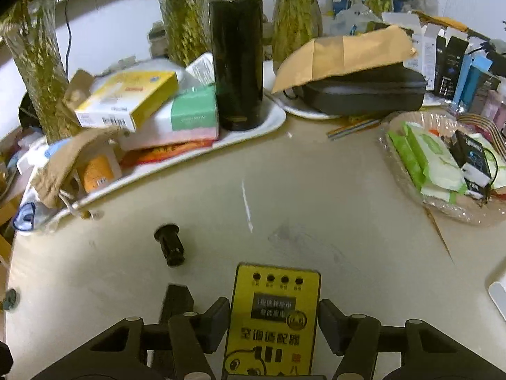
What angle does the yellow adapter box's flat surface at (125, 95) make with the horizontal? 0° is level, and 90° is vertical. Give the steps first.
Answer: Normal (right, down, forward): (0.00, -0.61, -0.80)
Up: (-0.07, -0.72, -0.69)
Result: 10 degrees
